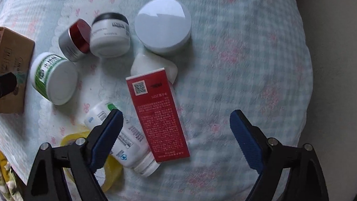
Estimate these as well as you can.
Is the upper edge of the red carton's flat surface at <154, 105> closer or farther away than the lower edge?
Closer
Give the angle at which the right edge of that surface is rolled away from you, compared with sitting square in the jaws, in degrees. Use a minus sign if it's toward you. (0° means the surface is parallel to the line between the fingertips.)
-2
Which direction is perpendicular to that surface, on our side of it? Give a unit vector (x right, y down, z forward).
x=-0.01, y=0.21, z=-0.98
